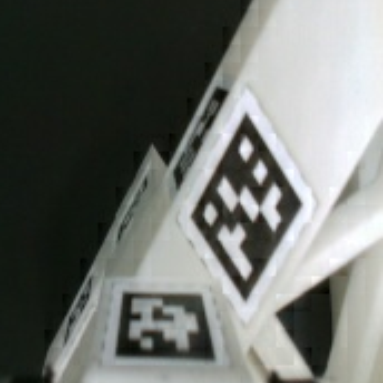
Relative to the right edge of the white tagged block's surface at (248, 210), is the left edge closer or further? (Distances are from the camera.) Closer
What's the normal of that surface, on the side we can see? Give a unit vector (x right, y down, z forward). x=0.12, y=0.19, z=-0.97
